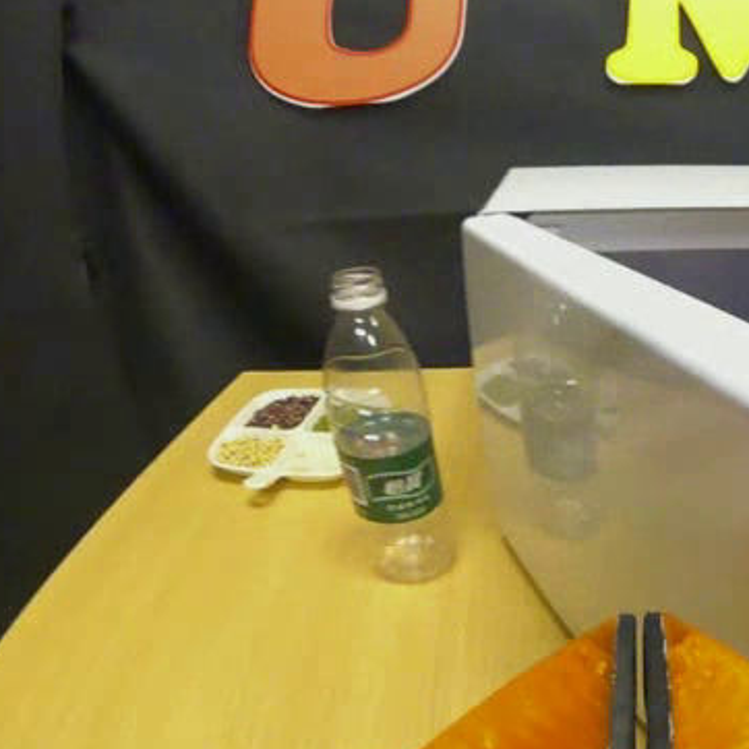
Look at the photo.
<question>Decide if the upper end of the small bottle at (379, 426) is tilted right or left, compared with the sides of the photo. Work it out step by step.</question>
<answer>Ends: upper (354, 268); lower (420, 581)
Result: left</answer>
